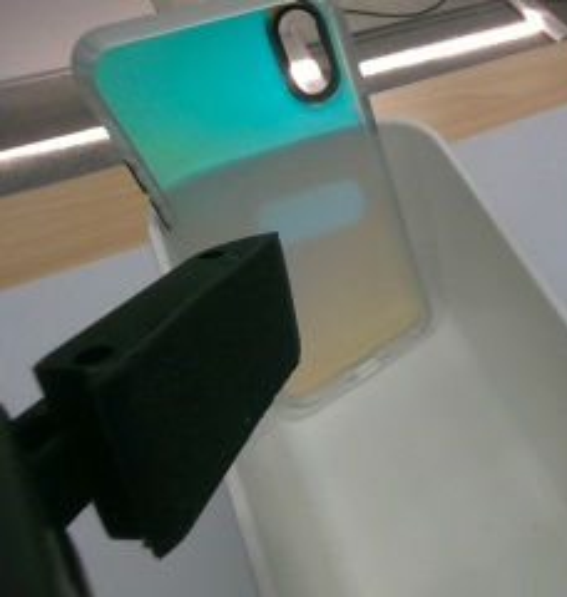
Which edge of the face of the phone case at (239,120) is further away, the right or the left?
right
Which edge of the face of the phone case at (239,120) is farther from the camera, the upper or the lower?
lower
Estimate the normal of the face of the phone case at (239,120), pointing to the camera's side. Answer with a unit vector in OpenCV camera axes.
x=0.22, y=0.63, z=-0.75
